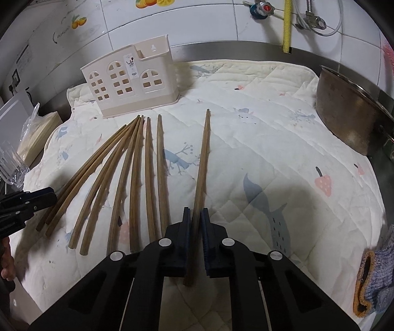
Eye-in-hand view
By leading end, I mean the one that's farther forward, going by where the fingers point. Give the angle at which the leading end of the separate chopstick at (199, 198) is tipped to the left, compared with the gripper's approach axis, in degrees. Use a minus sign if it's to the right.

-8

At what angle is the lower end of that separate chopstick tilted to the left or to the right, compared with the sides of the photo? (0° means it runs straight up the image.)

left by 7 degrees

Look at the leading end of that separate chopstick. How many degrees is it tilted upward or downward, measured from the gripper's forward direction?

up by 35 degrees

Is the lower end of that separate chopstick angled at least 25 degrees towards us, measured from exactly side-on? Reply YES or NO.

YES

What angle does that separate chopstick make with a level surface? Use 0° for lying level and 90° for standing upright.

0 degrees

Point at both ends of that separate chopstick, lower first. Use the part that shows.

(188, 285) and (209, 109)

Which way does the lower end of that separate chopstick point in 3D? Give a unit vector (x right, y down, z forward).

[-0.11, 0.73, -0.68]

